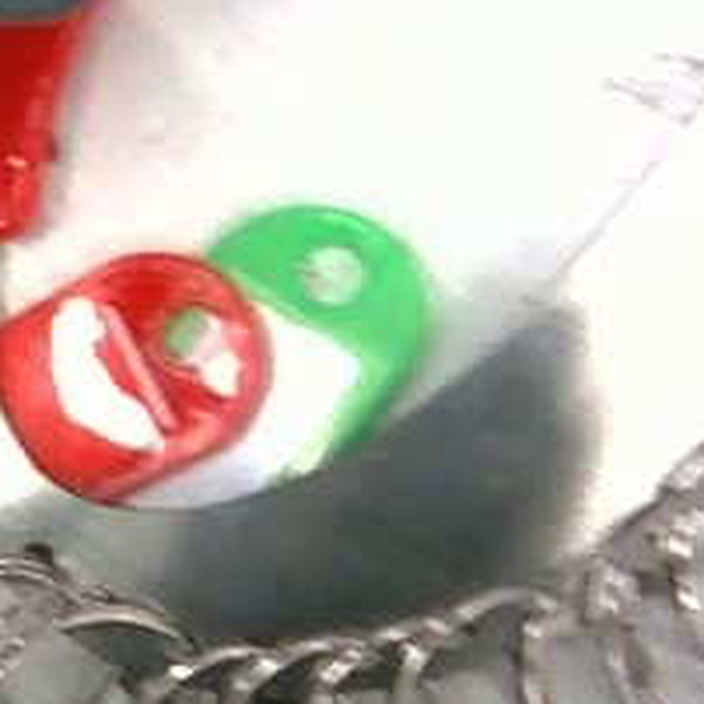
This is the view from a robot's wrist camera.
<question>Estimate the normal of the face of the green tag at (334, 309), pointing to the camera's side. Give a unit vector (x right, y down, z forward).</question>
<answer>x=-0.05, y=0.05, z=-1.00</answer>
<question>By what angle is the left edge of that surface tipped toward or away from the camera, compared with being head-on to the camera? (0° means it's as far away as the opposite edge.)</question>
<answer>Away by 3 degrees.</answer>
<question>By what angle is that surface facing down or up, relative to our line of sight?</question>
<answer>Down by 2 degrees.</answer>
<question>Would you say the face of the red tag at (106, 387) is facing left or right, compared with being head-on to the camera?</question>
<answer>Left.</answer>
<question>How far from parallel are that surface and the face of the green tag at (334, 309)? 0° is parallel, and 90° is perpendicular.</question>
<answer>4 degrees.</answer>
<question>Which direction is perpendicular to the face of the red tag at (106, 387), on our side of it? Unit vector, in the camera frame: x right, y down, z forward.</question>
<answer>x=-0.08, y=-0.01, z=-1.00</answer>
